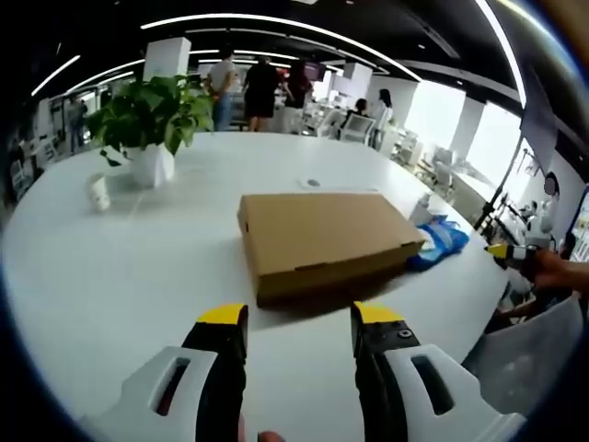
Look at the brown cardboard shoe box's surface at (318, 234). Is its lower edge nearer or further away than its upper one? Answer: nearer
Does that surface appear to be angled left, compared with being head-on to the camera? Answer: no
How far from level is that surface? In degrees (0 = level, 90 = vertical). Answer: 2°
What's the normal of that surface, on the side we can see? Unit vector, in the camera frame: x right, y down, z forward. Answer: x=0.16, y=-0.76, z=-0.63
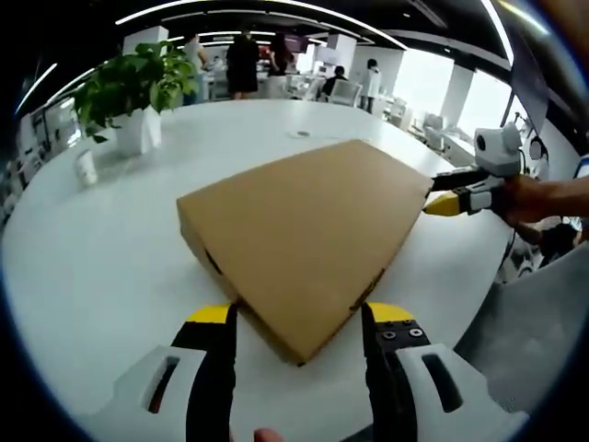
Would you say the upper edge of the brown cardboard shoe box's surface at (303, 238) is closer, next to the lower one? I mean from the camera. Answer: no
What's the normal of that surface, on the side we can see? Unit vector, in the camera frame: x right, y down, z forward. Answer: x=0.15, y=-0.67, z=-0.73
